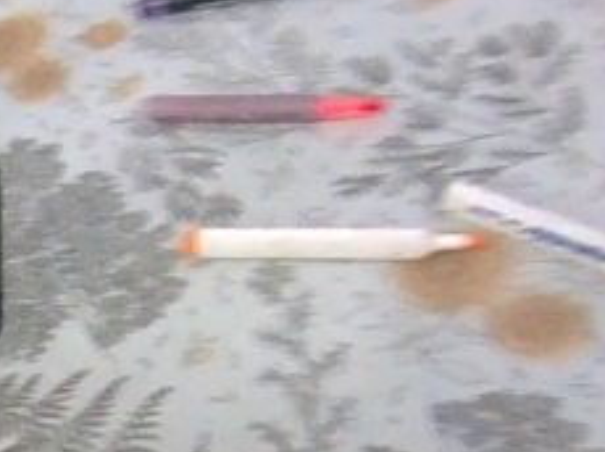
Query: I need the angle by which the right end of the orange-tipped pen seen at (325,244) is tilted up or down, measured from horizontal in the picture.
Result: 0 degrees
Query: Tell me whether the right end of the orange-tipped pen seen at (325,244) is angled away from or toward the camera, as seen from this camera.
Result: Toward
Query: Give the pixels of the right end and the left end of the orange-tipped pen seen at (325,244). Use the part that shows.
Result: (486,243) and (180,244)
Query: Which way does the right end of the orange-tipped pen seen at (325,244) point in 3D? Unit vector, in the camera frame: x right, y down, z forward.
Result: x=0.98, y=0.06, z=-0.18
